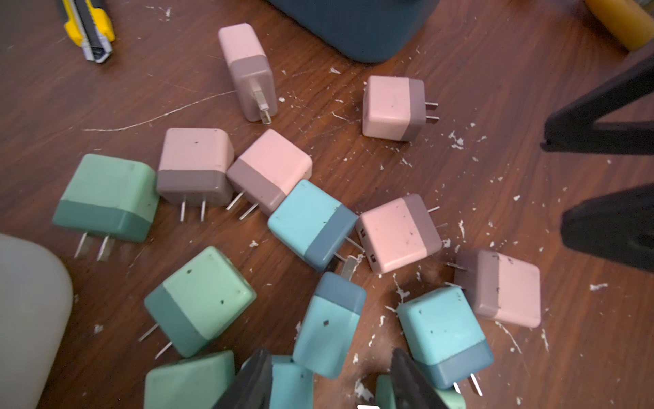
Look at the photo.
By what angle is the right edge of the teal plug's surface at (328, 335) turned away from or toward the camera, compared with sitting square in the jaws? away from the camera by 5 degrees
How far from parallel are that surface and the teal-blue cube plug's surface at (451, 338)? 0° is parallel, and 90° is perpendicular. 4 degrees
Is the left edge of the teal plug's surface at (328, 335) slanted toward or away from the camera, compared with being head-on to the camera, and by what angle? toward the camera by 5 degrees
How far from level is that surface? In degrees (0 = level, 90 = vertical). 3 degrees
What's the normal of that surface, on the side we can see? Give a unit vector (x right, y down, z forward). x=0.08, y=-0.31, z=-0.95
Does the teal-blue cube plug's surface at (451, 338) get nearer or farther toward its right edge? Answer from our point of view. farther
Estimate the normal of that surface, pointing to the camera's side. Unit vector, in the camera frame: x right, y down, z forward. x=0.09, y=-0.38, z=-0.92
